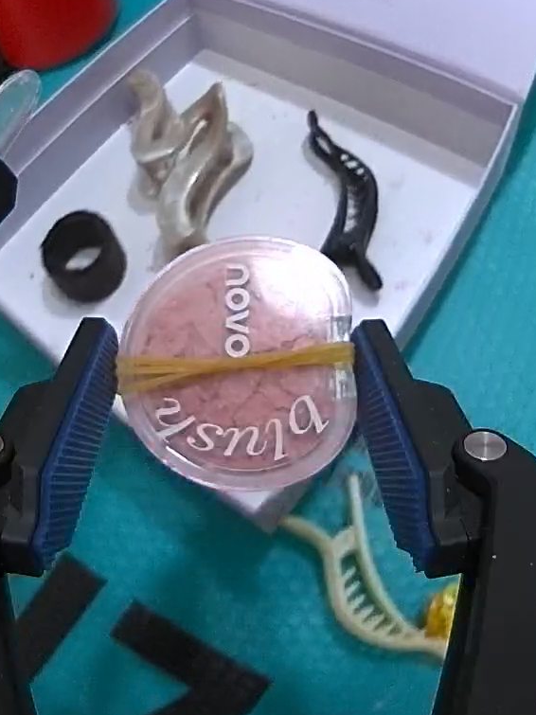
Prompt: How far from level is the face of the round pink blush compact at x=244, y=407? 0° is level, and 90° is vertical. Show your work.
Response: Normal (right, down, forward): [-0.11, -0.20, -0.97]
Up: [-0.11, -0.31, -0.94]
Result: 7°

